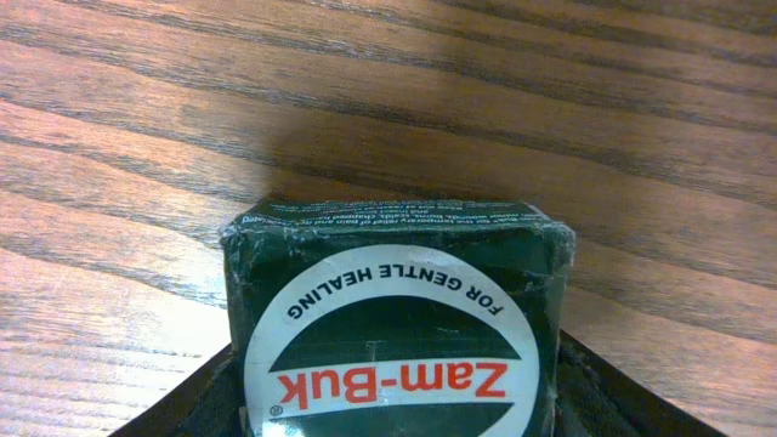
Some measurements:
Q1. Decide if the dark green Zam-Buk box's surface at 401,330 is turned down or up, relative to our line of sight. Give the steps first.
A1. Normal (right, down, forward): (0.05, 0.16, -0.99)
Result: Down.

